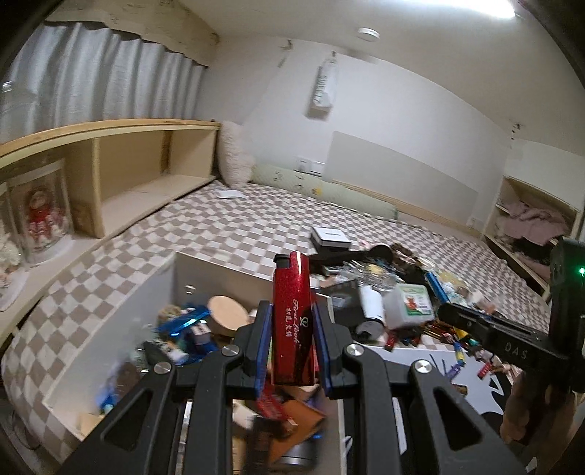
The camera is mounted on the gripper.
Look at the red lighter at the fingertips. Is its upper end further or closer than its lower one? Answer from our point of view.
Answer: Further
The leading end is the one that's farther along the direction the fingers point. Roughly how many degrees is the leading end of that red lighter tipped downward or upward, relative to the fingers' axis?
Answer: 42° upward
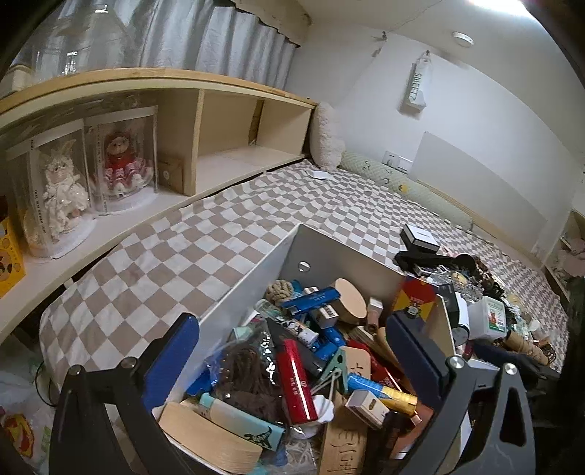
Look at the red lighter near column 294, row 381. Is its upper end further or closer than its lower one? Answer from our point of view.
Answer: Further
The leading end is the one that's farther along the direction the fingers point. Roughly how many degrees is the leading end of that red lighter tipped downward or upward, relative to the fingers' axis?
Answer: 25° upward
